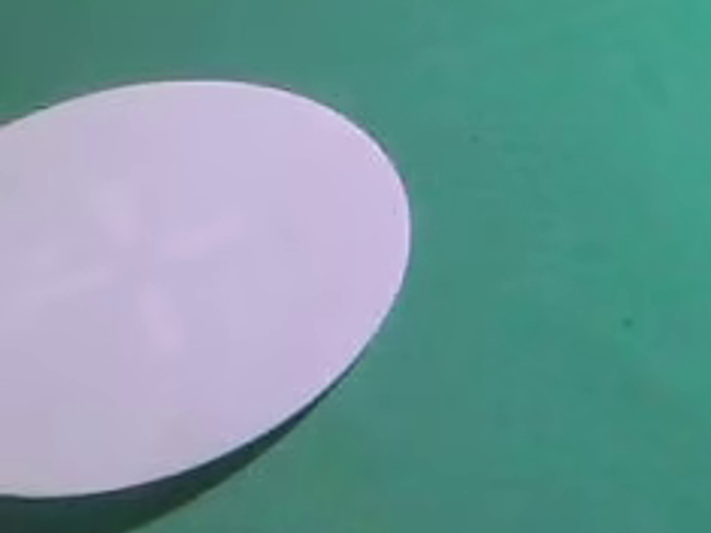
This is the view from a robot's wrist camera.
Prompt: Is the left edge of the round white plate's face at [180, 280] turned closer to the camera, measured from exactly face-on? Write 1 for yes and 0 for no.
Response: 0

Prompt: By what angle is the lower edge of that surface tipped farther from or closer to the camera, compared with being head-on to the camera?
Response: closer to the camera by 40°

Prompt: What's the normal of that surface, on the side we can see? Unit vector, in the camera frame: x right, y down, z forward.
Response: (-0.21, -0.61, -0.76)

